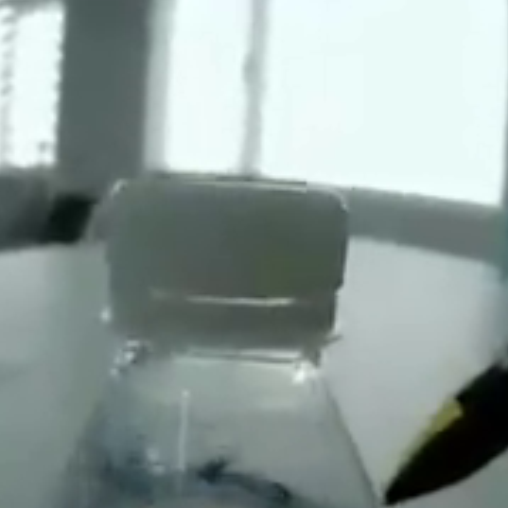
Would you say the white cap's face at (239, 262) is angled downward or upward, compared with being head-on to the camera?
down

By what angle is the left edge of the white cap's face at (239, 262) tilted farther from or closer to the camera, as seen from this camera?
farther by 6 deg

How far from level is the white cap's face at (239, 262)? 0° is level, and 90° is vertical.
89 deg

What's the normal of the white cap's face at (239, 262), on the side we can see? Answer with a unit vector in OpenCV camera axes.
(-0.09, 0.14, -0.99)

